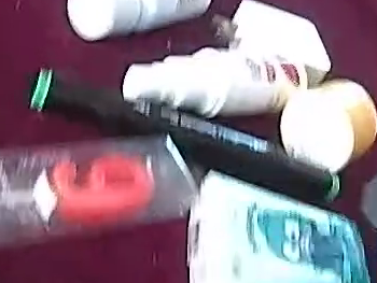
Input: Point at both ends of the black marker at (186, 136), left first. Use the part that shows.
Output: (33, 83) and (336, 193)
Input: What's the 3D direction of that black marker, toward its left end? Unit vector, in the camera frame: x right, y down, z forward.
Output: (-0.91, -0.33, -0.26)
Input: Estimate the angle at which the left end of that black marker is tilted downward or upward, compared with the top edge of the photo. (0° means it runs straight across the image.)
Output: upward by 20 degrees
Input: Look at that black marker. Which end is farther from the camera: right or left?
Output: the right end
